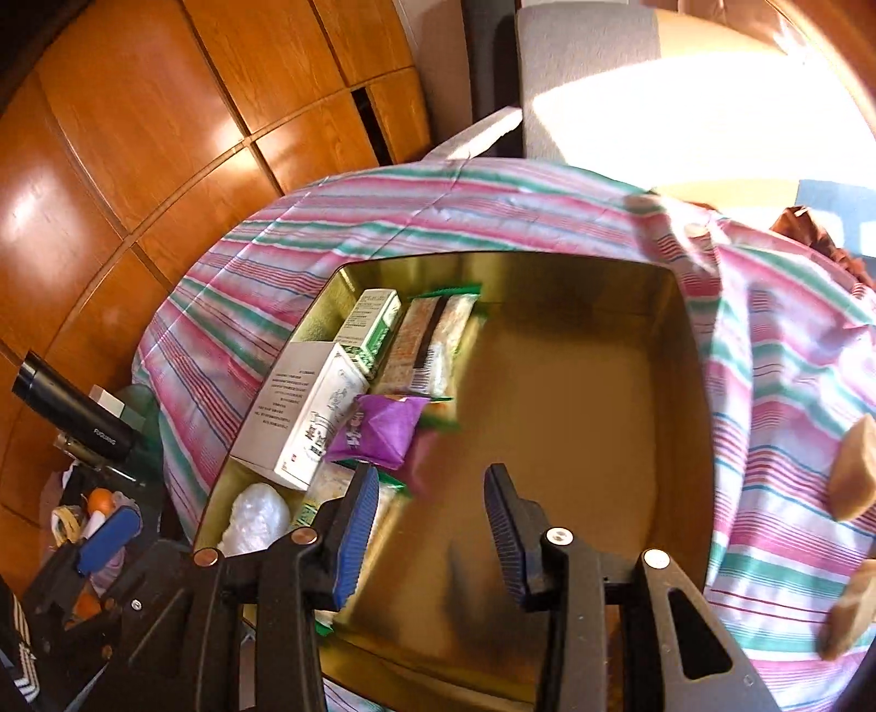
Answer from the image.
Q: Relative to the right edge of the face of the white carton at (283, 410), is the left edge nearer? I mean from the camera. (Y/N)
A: N
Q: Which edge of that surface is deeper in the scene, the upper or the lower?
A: The upper edge
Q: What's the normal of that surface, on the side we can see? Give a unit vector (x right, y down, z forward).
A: x=-0.26, y=-0.62, z=-0.74
